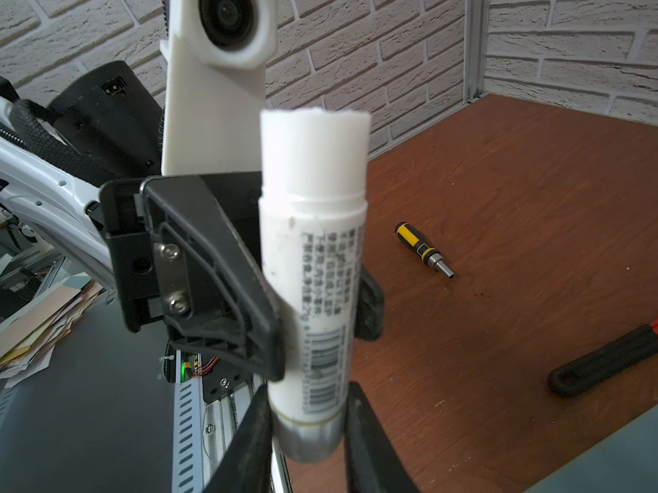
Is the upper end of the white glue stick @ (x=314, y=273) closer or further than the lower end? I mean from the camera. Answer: closer
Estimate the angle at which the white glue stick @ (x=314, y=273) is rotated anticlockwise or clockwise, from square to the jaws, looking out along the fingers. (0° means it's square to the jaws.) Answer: anticlockwise by 2 degrees
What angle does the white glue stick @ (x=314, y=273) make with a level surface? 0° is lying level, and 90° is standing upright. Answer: 62 degrees
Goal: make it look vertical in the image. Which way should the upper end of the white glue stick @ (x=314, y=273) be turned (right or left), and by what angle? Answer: turn it right by 2 degrees
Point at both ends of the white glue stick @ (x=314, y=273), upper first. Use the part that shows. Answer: (x=308, y=108) and (x=320, y=461)
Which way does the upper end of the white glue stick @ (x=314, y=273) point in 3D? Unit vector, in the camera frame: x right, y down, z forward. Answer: [-0.02, -0.94, -0.35]
